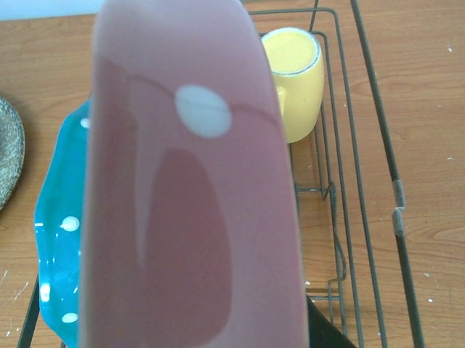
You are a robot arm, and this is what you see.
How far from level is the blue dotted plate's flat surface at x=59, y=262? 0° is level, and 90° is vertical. 24 degrees
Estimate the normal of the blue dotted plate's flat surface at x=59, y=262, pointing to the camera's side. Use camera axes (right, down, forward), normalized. [0.19, -0.10, -0.98]
